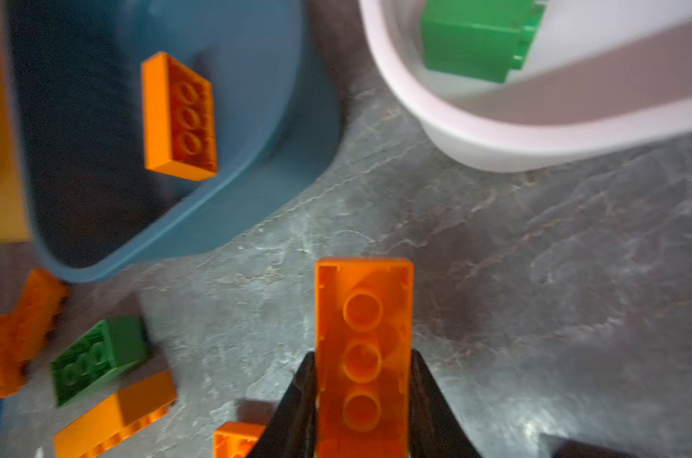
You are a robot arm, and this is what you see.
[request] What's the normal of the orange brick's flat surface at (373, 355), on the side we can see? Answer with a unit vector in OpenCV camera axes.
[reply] [-0.07, -0.01, -1.00]
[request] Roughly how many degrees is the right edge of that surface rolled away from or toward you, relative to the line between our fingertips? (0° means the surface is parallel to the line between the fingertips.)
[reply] Toward by 2°.
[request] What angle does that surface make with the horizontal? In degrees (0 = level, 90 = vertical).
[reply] 17°.
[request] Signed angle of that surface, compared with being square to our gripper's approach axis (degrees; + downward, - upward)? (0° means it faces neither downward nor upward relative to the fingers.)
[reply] -29
